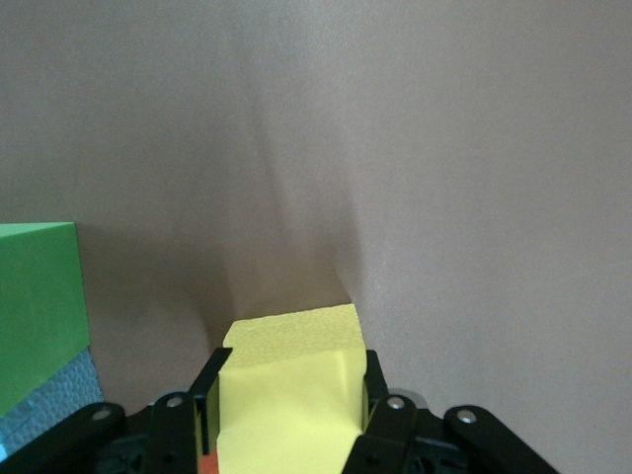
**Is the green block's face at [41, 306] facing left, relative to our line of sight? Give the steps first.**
Normal (right, down, forward): x=1.00, y=-0.05, z=0.08
Result: Nope.

